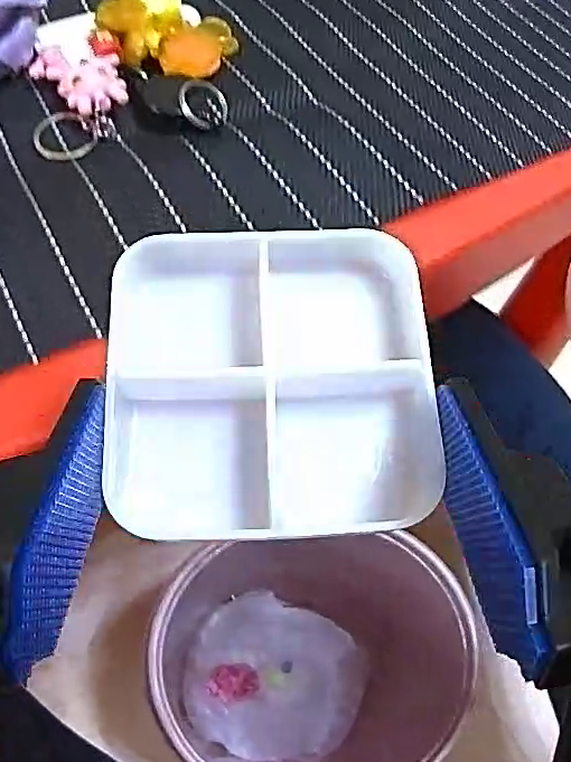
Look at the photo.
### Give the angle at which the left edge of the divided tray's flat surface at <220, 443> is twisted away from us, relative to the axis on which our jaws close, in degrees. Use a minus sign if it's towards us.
-5

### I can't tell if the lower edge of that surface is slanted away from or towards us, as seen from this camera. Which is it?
Towards us

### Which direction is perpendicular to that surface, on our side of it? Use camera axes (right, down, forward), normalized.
x=0.12, y=-0.37, z=-0.92

